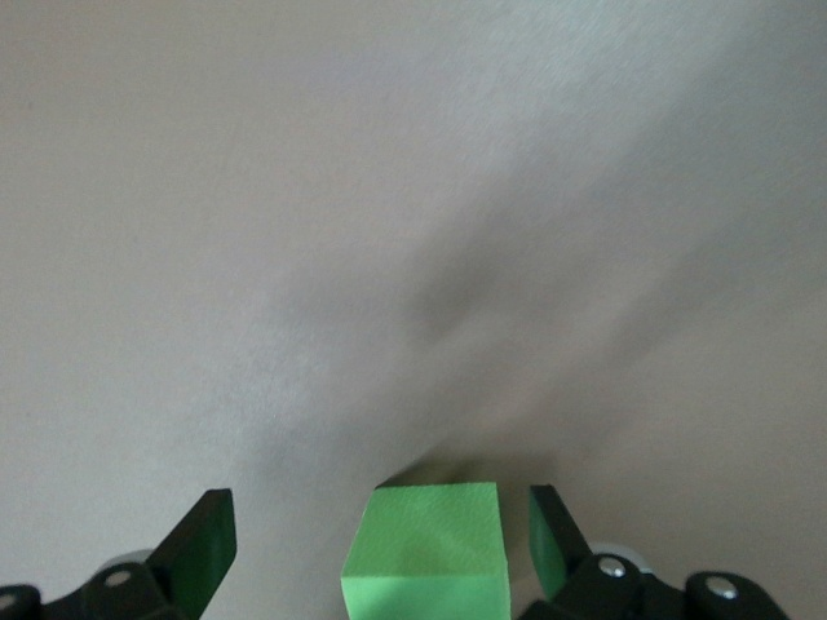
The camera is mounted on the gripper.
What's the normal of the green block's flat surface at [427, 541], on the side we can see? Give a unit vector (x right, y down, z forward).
x=-0.13, y=-0.96, z=-0.23
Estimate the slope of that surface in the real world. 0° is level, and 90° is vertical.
89°.
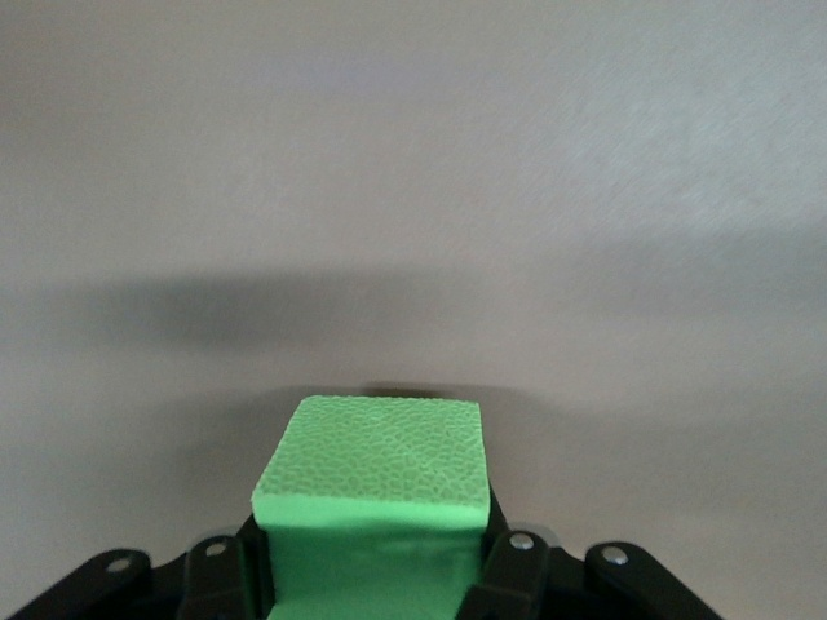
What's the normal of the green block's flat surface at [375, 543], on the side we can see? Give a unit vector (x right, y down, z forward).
x=-0.05, y=0.25, z=-0.97
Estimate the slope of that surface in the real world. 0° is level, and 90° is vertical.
5°.
